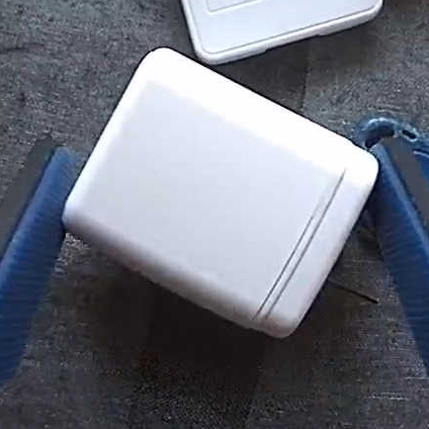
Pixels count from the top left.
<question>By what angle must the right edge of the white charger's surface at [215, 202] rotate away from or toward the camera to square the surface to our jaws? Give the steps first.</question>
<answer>Normal (right, down, forward): [-0.06, 0.05, -1.00]
Line between the fingertips: [1.00, 0.00, -0.01]
Result: turn it away from the camera by 3 degrees</answer>
